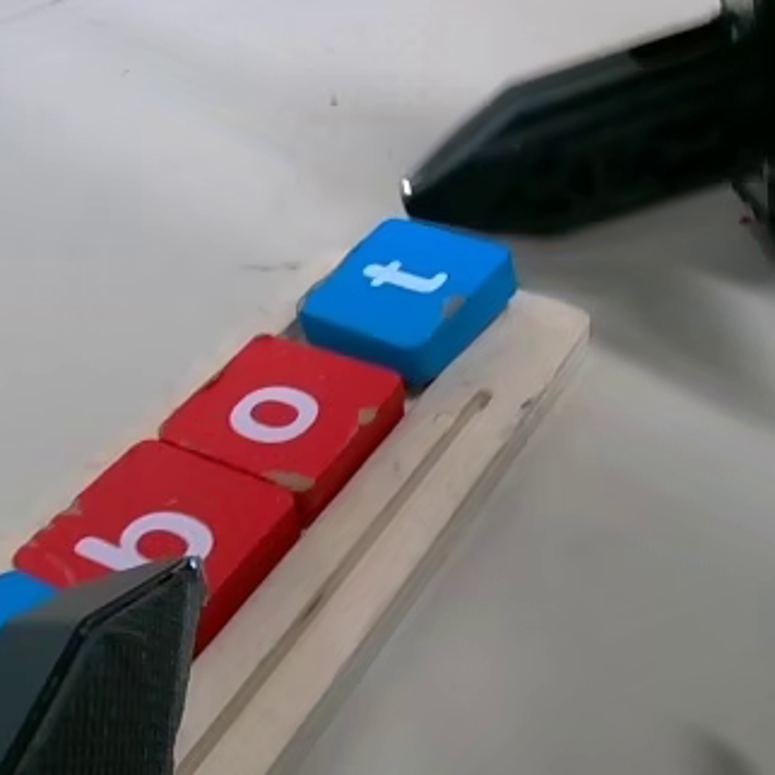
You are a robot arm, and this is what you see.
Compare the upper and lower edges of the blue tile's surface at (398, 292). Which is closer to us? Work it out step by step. Normal (right, down, forward): (-0.10, -0.72, -0.69)
Result: Lower
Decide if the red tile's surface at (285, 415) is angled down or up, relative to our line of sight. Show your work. Normal (right, down, forward): (-0.03, -0.75, -0.66)
Result: Up
